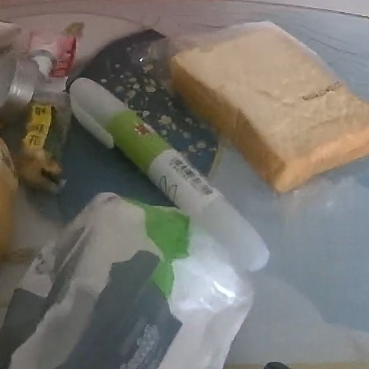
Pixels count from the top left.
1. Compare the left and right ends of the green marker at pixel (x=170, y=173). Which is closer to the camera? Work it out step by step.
Ends: right (x=265, y=264); left (x=73, y=86)
Axis, left to right (right, down, forward): [0.66, 0.61, -0.44]
Result: right
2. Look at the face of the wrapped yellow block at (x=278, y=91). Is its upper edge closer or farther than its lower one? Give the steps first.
Normal (right, down, forward): [0.01, -0.63, -0.77]
Result: farther
